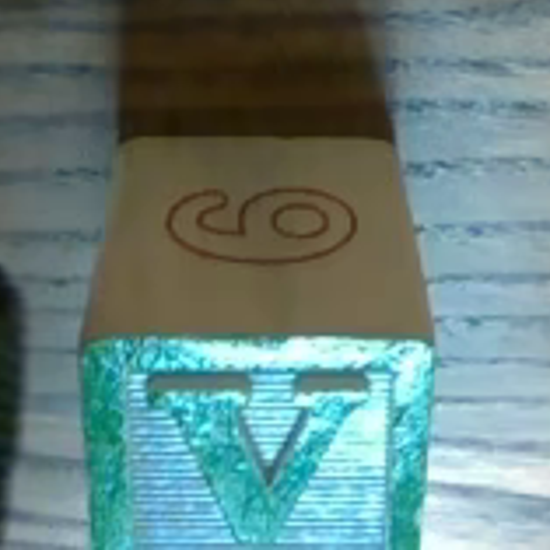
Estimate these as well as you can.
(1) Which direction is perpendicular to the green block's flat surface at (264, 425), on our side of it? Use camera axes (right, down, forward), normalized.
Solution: [0.01, 0.55, -0.84]
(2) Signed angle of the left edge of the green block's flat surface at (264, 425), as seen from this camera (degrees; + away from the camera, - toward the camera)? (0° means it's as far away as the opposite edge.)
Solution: 0
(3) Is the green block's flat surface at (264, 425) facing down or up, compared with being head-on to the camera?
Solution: Down.
